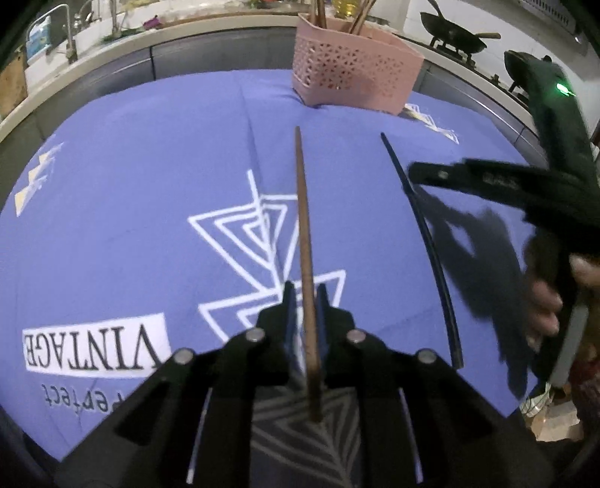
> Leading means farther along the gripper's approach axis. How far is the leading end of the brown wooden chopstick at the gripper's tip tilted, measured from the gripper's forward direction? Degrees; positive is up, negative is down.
40
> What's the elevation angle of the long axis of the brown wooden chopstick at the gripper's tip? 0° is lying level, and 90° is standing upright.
3 degrees.
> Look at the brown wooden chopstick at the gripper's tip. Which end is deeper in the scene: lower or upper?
Upper.
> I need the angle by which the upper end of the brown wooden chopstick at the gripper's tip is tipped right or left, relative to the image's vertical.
3 degrees left.
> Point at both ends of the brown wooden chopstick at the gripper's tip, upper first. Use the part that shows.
(297, 126) and (315, 422)
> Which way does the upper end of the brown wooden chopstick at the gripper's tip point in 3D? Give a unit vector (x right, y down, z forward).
[-0.04, -0.83, 0.55]
